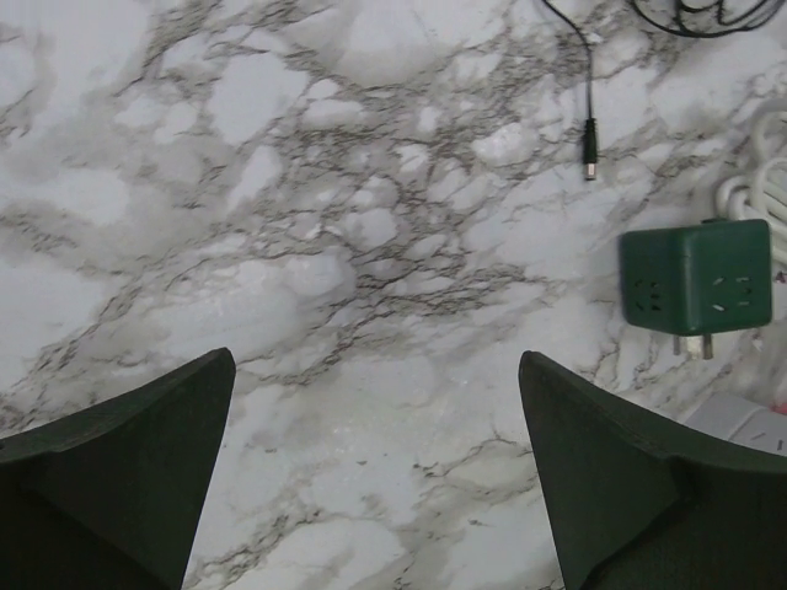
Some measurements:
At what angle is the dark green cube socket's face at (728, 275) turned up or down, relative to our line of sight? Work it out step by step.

Normal (right, down, forward): [0.07, 0.06, -1.00]
Result: 2 degrees down.

